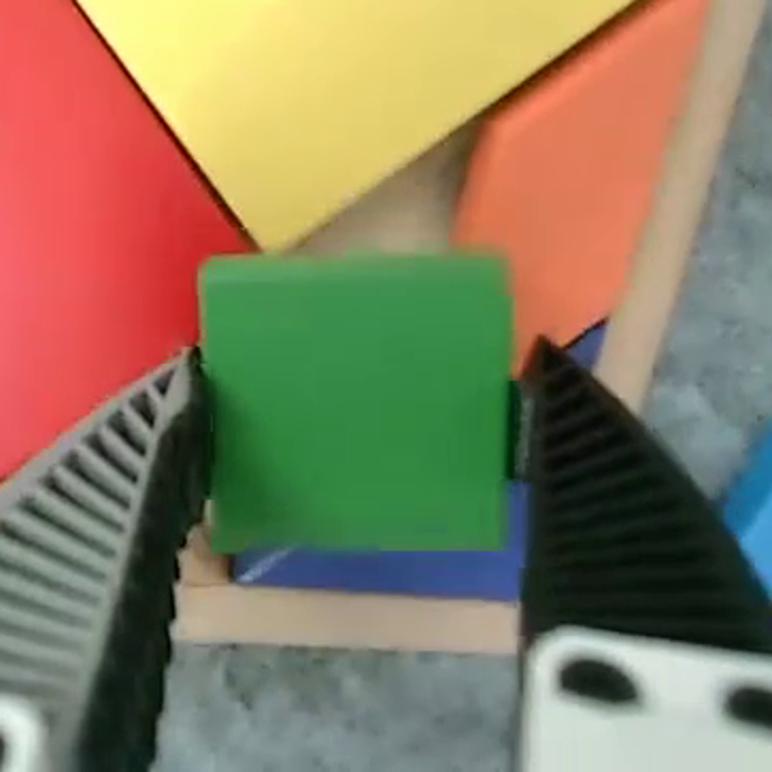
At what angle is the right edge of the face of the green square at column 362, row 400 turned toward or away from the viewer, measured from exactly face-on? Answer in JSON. {"direction": "away", "degrees": 2}
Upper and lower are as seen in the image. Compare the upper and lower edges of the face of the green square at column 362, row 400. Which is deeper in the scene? The lower edge.
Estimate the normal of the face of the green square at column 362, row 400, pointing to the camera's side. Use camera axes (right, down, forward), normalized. [0.05, 0.39, -0.92]
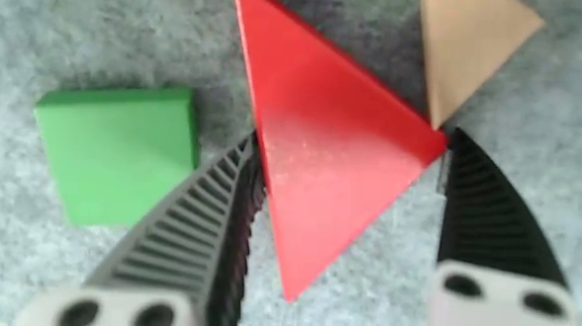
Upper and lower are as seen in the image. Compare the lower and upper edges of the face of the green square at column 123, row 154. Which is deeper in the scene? The lower edge.
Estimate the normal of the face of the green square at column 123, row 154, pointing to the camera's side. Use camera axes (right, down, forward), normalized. [0.08, 0.57, -0.82]
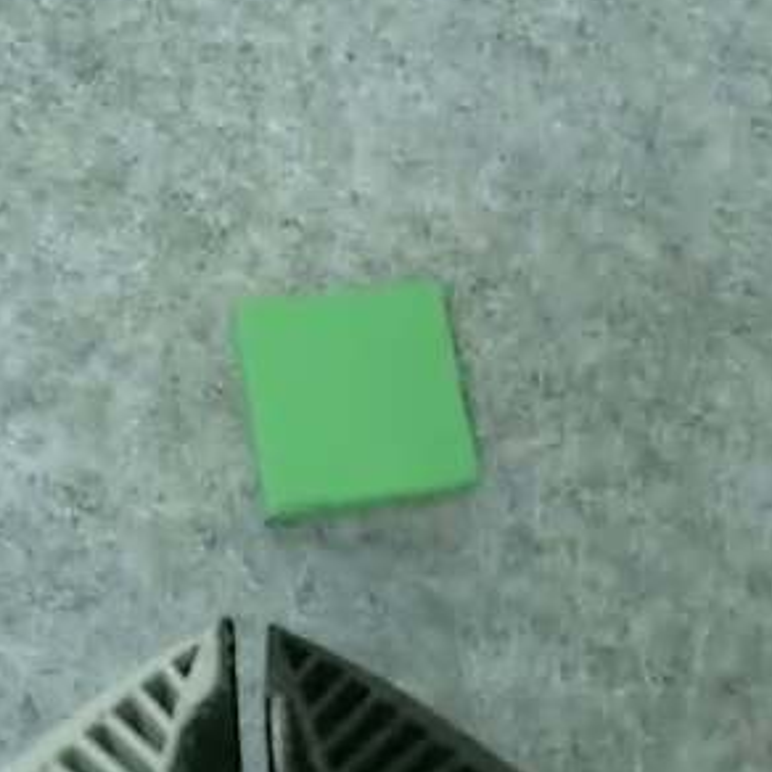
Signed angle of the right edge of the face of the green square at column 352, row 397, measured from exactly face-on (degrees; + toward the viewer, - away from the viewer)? -10
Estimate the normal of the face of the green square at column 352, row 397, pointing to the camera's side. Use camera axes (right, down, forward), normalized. [0.19, -0.19, -0.96]
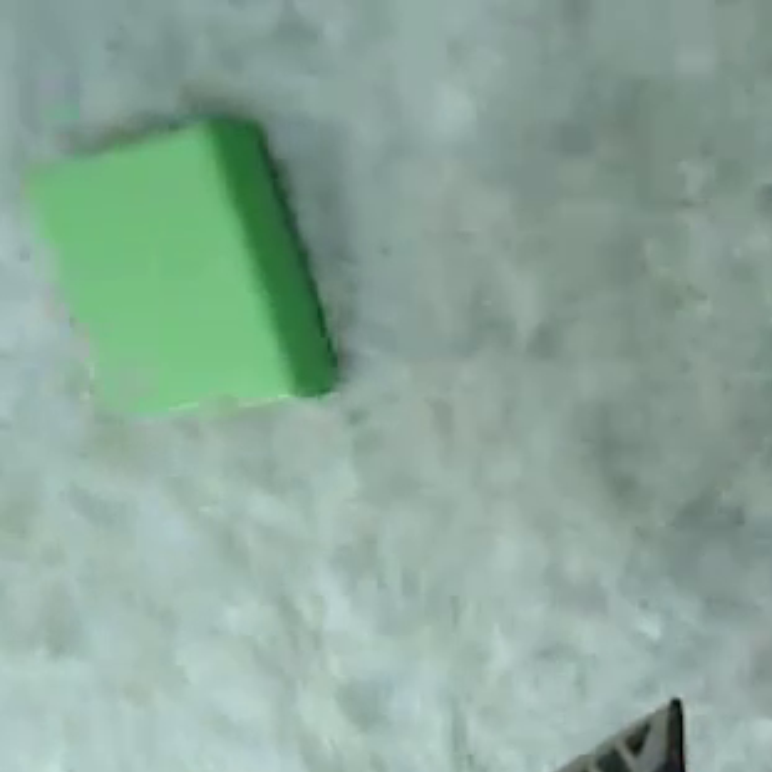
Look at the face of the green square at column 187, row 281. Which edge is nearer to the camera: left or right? The right edge.
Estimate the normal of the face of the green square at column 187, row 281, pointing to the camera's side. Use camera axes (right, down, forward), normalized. [-0.61, 0.24, -0.75]
